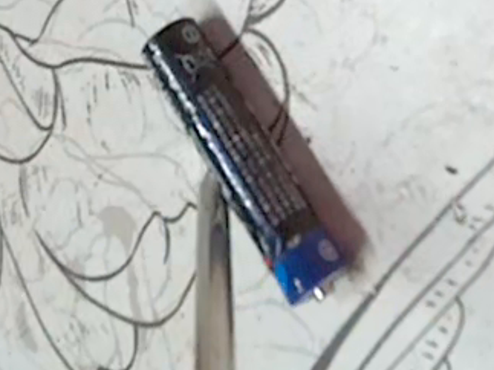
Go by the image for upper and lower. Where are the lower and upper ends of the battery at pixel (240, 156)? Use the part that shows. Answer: (321, 291) and (162, 27)
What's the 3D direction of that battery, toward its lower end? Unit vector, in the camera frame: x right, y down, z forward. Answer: [0.53, 0.82, -0.22]
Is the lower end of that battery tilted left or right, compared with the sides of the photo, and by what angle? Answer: right by 31 deg
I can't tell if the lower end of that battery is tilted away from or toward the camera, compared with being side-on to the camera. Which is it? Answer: toward
